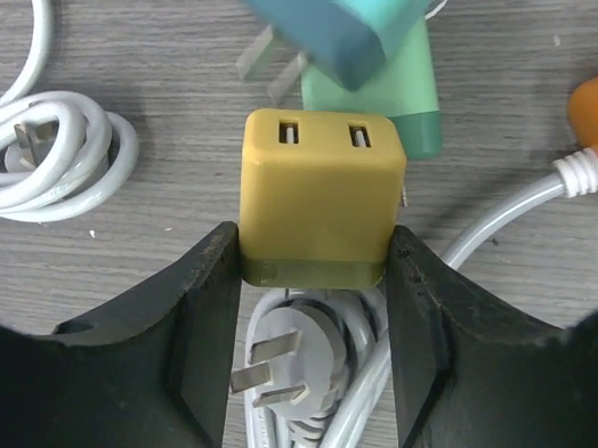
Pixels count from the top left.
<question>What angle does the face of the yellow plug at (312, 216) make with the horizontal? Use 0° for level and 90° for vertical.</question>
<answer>28°</answer>
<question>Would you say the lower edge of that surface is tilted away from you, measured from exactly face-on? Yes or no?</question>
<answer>yes</answer>
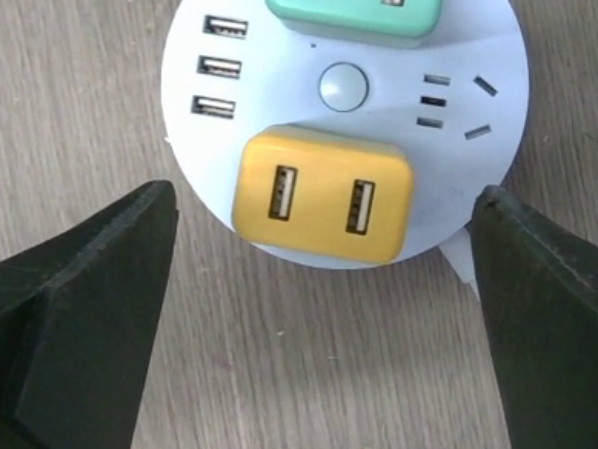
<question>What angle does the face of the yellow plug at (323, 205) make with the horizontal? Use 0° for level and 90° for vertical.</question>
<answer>1°</answer>
